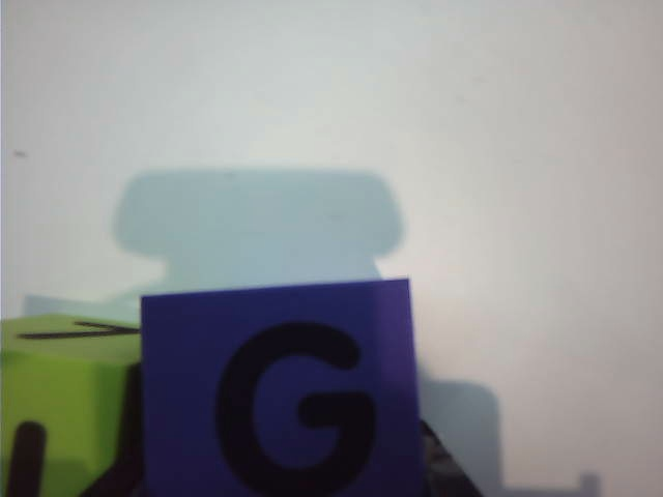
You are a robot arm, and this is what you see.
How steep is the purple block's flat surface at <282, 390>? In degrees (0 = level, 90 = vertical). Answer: 4°
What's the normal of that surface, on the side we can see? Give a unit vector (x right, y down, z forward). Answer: x=0.01, y=-0.05, z=-1.00
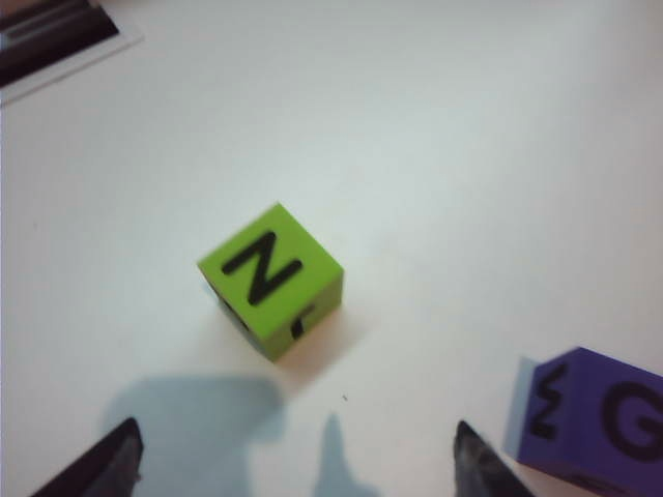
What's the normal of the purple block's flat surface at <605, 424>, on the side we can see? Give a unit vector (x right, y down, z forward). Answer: x=-0.01, y=-0.42, z=-0.91
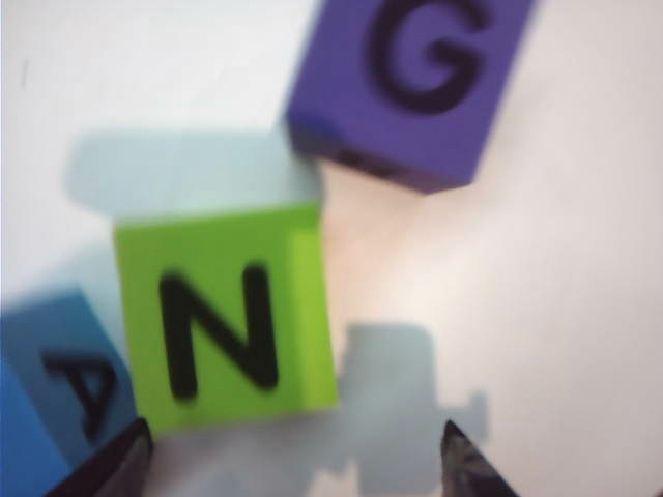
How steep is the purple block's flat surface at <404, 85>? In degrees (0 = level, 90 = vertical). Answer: 1°
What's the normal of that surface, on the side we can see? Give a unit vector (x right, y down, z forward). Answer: x=0.04, y=0.08, z=-1.00
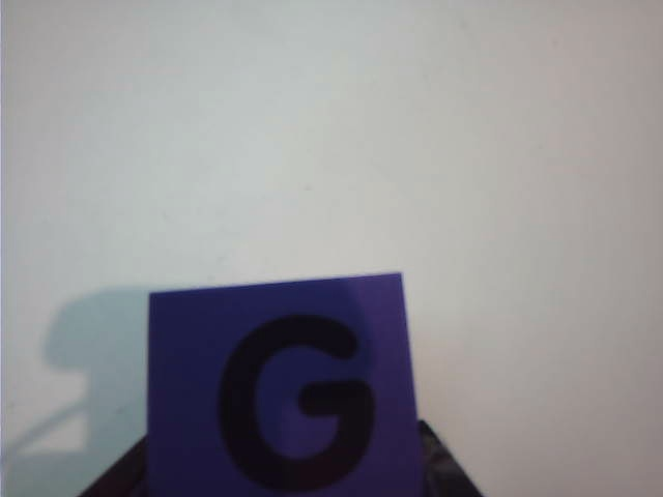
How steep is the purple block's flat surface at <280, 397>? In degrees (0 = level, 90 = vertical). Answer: 6°
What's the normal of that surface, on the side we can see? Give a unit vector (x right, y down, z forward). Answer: x=-0.01, y=-0.22, z=-0.98
